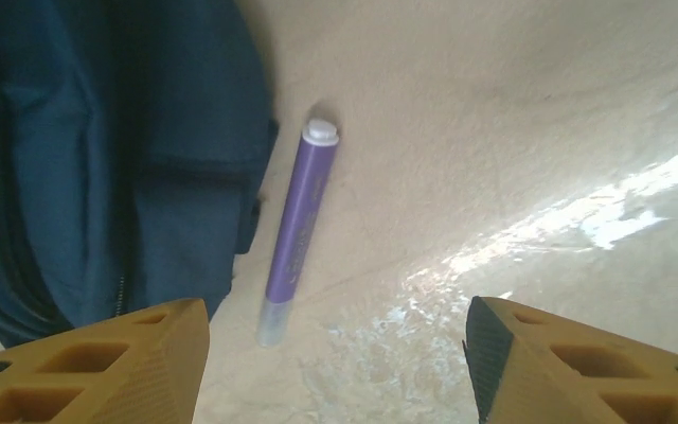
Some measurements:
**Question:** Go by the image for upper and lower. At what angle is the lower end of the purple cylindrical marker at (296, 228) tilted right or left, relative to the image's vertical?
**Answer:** Left by 13°.

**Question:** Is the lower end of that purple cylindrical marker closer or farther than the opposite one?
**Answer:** Farther.

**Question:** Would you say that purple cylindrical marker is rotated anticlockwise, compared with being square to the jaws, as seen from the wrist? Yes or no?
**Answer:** No.

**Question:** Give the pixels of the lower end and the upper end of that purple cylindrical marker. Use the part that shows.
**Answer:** (268, 347) and (321, 119)

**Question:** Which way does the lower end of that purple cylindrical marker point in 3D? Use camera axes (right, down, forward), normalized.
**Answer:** [-0.23, 0.77, 0.59]

